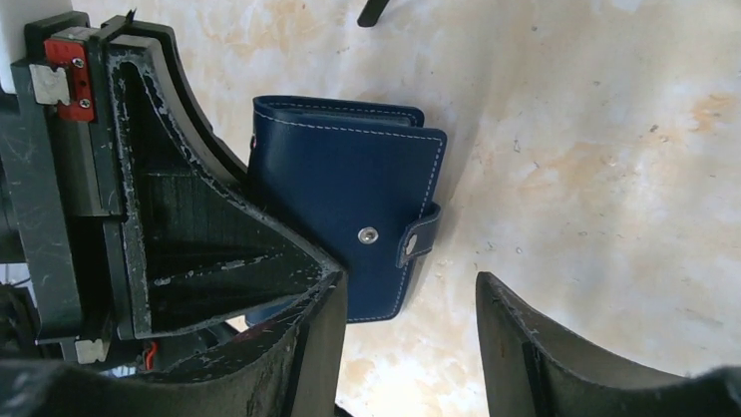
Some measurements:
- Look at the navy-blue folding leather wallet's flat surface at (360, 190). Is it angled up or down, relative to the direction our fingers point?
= Up.
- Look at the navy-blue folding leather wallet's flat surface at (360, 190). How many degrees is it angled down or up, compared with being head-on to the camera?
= Down by 24°.
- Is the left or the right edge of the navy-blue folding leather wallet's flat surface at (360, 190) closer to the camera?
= Left.
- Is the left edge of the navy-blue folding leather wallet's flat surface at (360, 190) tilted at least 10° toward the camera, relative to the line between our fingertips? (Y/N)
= Y
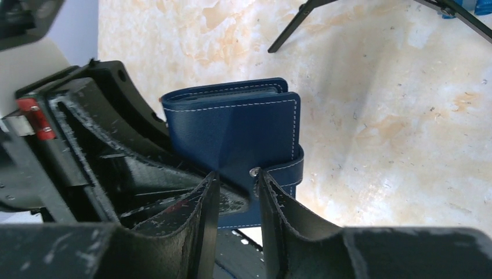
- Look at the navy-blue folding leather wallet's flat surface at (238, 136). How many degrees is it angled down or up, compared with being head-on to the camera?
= Down by 30°.
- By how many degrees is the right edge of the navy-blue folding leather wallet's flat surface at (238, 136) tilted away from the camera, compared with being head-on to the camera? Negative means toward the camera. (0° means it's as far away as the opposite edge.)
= -1
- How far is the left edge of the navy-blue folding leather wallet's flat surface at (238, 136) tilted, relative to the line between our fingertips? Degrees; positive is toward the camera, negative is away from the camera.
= 0
